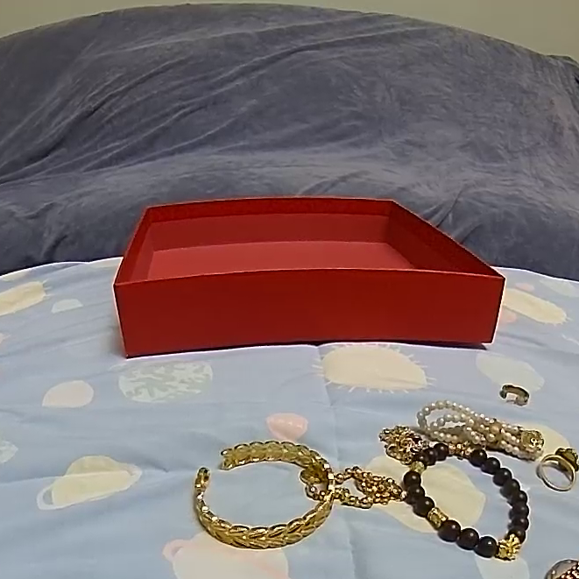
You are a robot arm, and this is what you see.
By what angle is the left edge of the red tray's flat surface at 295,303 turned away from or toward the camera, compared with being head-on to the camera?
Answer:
toward by 10 degrees
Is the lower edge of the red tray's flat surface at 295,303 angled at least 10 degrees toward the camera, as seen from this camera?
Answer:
no
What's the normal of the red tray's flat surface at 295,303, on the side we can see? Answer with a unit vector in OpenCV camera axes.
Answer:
[0.15, 0.35, -0.92]
